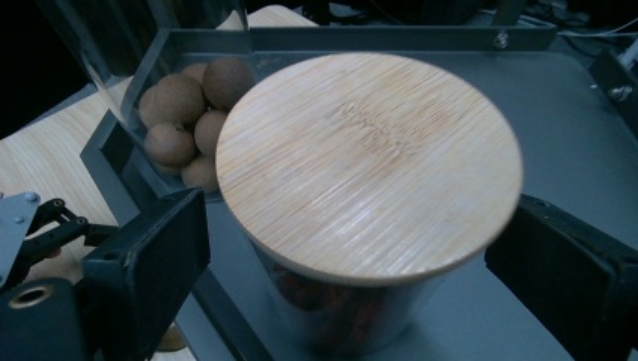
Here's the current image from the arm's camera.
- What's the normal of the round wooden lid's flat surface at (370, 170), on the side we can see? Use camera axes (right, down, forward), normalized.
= [-0.04, -0.59, -0.80]
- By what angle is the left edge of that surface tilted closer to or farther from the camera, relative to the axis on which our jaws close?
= farther from the camera by 3 deg
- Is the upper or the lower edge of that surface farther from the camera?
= the upper edge
